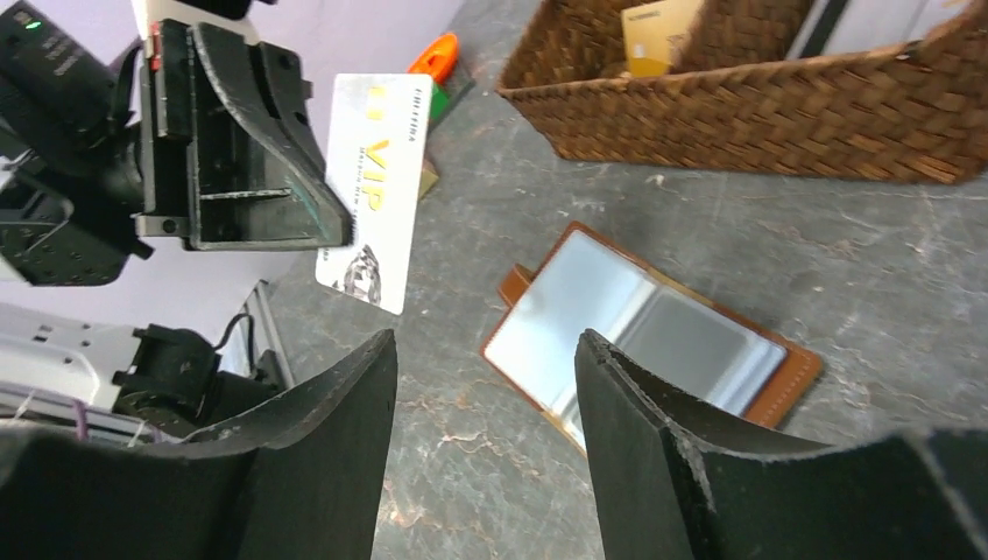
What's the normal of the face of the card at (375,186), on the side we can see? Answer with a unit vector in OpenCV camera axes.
x=-0.58, y=0.07, z=-0.81

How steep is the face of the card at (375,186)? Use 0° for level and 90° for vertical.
32°

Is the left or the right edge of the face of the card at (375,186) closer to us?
right

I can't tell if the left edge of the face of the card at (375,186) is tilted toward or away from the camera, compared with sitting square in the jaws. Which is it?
away

